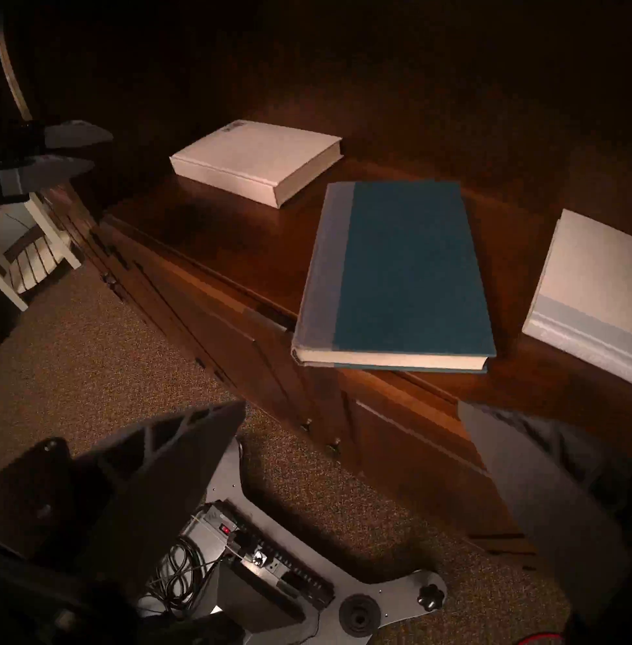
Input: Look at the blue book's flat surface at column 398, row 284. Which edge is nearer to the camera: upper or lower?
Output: Lower.
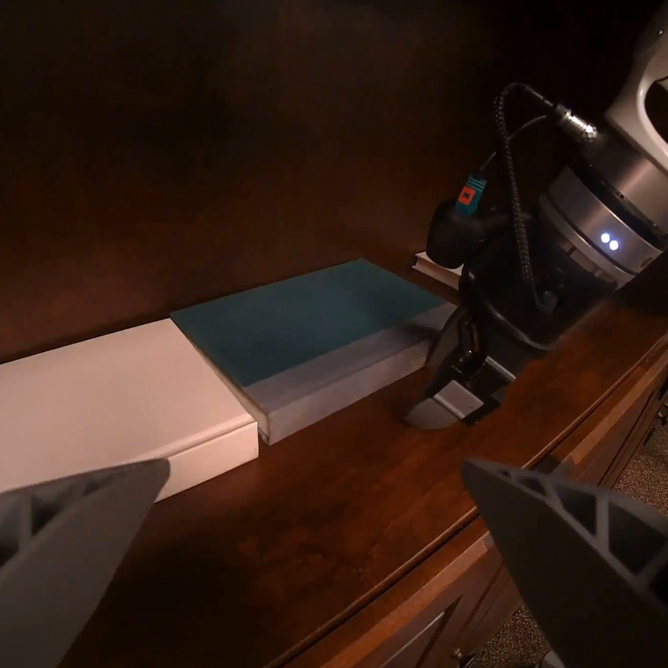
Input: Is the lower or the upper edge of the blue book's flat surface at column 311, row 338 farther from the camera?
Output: Upper.
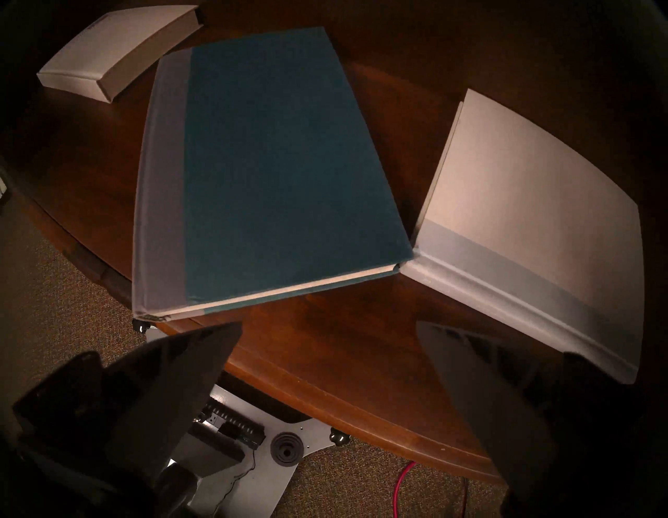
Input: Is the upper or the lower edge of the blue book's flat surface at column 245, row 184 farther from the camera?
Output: Upper.
